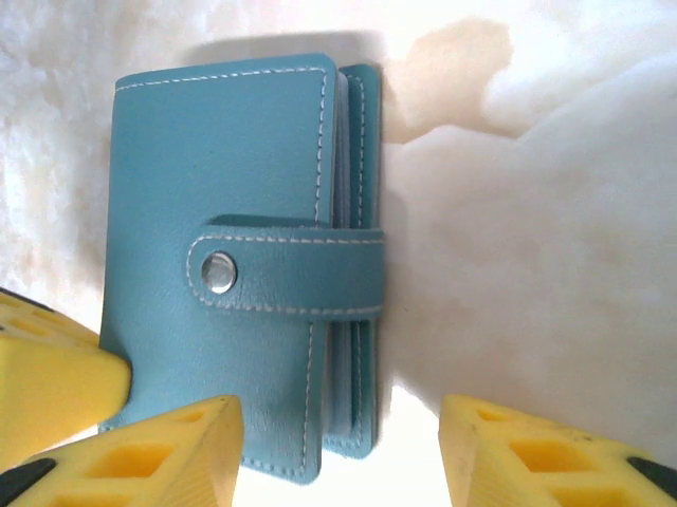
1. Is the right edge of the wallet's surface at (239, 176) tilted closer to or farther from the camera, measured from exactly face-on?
Closer.
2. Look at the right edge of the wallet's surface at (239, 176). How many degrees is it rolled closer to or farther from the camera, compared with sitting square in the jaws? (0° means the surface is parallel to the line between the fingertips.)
Closer by 24 degrees.
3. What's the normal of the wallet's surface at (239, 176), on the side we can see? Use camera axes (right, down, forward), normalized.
[-0.40, 0.00, -0.92]
